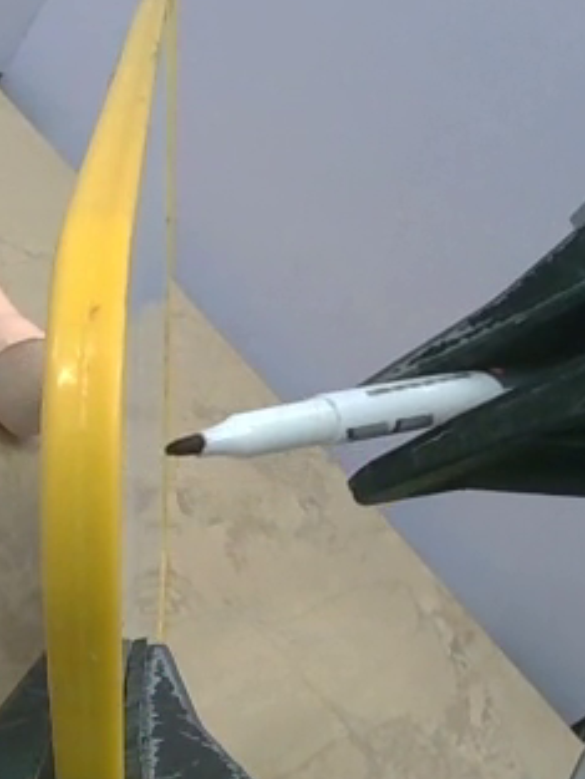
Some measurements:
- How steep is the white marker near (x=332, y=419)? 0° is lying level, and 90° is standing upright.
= 18 deg
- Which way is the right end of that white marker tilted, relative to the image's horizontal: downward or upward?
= Up
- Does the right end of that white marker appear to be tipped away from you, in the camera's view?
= Yes
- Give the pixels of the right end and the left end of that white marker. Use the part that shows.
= (x=506, y=389) and (x=167, y=448)
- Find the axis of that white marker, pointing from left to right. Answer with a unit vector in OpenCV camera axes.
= x=0.75, y=-0.10, z=0.65
